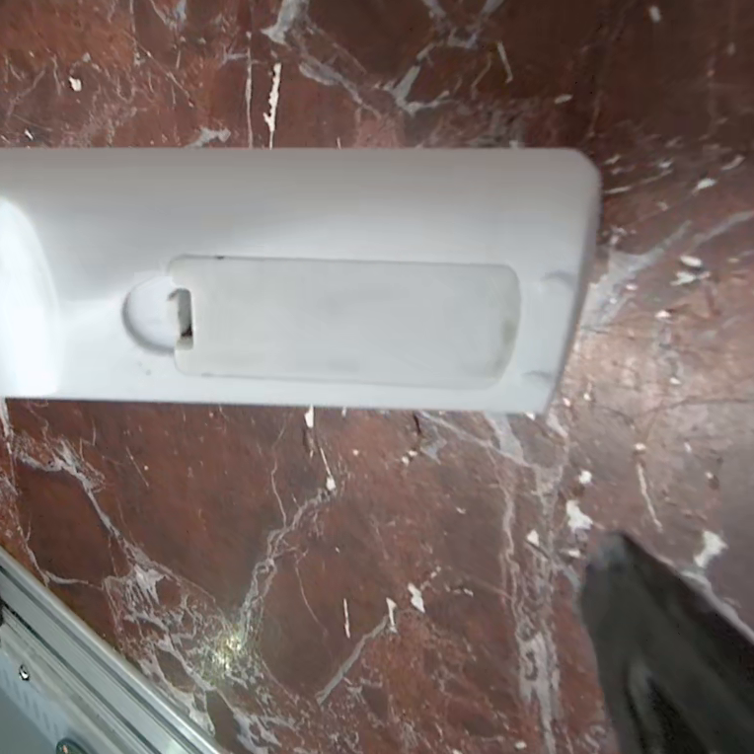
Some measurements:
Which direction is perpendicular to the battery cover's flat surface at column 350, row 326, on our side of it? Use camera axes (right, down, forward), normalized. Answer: [0.03, 0.58, -0.81]
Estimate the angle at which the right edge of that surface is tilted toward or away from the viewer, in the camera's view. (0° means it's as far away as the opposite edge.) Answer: 0 degrees
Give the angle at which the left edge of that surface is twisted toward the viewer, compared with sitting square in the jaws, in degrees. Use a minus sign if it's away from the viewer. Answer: -9
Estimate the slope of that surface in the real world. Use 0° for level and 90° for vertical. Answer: 30 degrees
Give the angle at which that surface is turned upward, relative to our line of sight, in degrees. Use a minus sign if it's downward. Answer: -32
